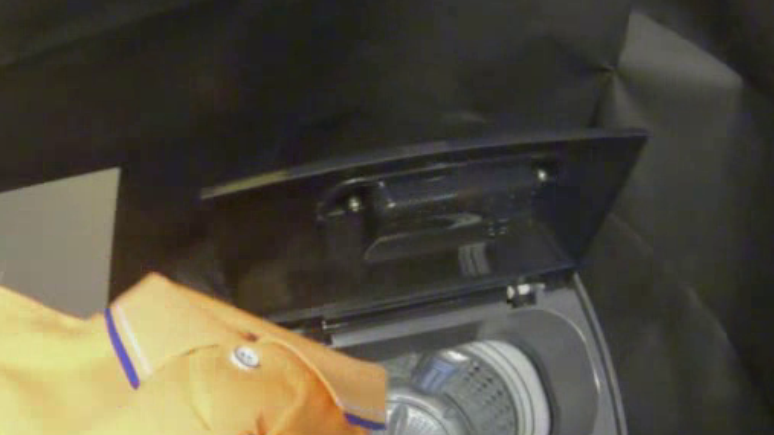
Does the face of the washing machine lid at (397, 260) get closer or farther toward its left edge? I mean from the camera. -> Closer
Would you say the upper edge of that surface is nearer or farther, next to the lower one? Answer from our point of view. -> Nearer
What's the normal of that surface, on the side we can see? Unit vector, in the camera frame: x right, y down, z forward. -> [0.28, 0.72, -0.63]
